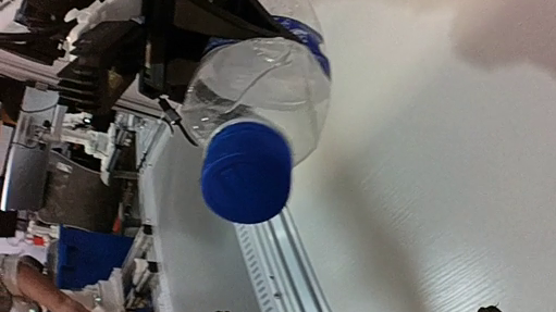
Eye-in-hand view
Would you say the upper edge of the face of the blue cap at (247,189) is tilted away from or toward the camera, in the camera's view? Toward the camera
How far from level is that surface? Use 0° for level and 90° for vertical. 62 deg
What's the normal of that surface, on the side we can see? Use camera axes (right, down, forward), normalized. x=0.01, y=0.35, z=-0.94
